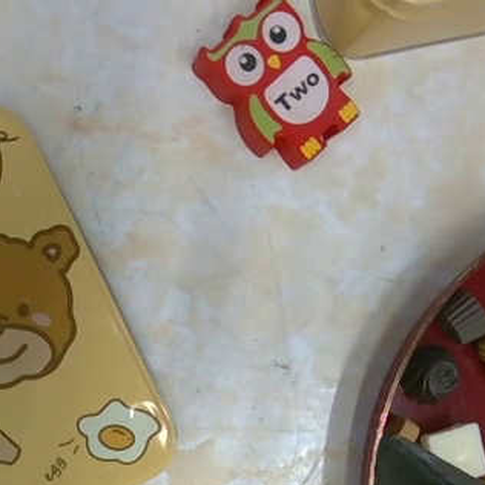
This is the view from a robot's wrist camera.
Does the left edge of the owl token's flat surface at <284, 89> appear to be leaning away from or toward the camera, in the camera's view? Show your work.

Normal (right, down, forward): (0.25, -0.10, -0.96)
Result: toward

